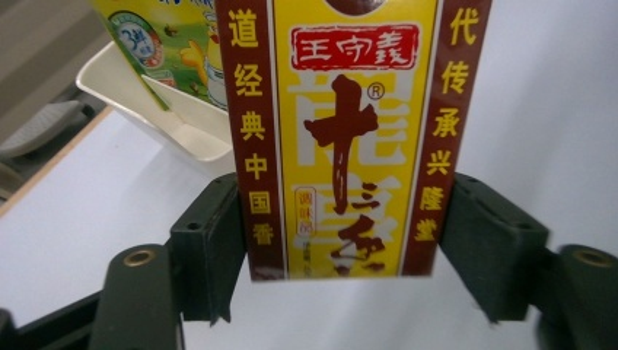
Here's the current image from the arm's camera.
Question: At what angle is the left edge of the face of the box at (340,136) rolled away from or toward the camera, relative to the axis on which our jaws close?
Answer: 0°.

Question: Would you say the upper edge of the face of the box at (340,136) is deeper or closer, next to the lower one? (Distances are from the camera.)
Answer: Closer.

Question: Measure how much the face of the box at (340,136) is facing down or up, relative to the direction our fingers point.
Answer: 7° down.

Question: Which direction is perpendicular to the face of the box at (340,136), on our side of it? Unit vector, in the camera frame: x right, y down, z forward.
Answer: [0.00, 0.43, -0.90]

